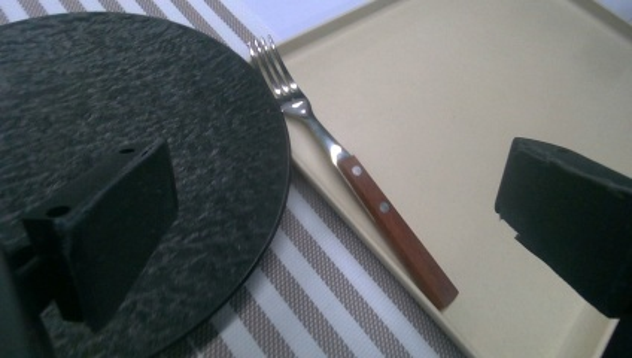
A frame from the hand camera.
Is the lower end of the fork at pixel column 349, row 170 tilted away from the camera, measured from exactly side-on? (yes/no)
No.
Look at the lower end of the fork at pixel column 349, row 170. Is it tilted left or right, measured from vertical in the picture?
Right.
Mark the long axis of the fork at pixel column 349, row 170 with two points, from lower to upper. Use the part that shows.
column 453, row 302 and column 249, row 43
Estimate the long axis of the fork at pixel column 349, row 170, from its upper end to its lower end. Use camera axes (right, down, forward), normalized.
(0.55, 0.76, -0.36)
